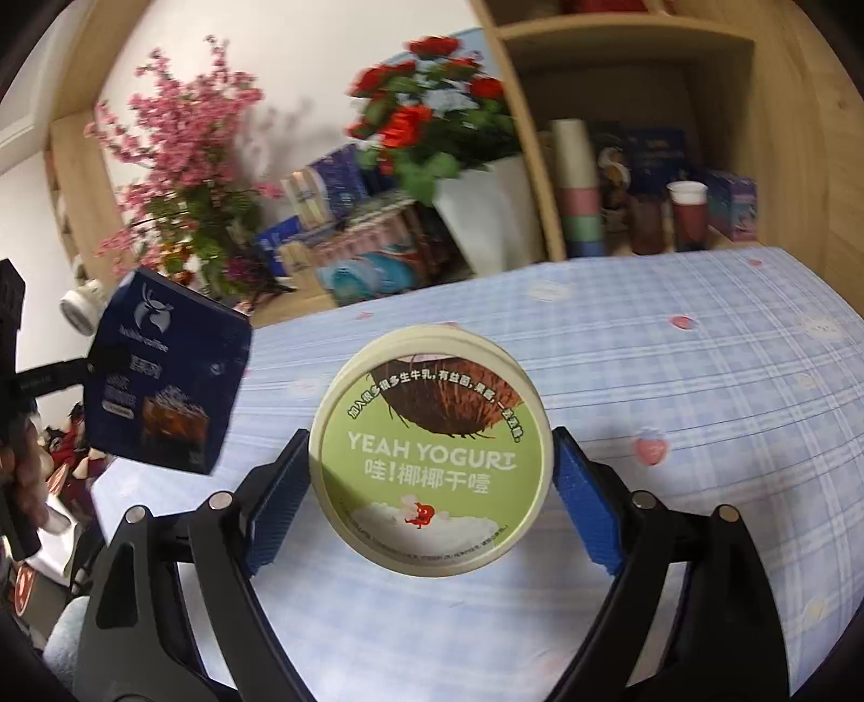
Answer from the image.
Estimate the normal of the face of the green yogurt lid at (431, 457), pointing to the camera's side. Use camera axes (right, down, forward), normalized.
[-0.04, -0.04, -1.00]
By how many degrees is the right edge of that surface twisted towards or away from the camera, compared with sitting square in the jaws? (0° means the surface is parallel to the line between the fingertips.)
Towards by 2°.
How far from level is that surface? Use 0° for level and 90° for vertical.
57°.
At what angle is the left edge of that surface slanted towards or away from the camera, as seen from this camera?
Away by 2°.
